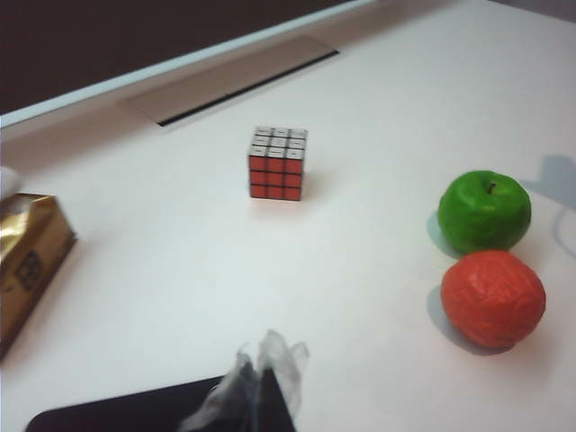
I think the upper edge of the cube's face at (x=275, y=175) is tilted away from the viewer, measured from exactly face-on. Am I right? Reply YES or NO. NO
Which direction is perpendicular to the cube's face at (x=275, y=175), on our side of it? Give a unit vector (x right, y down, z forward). (-0.09, 0.69, -0.72)
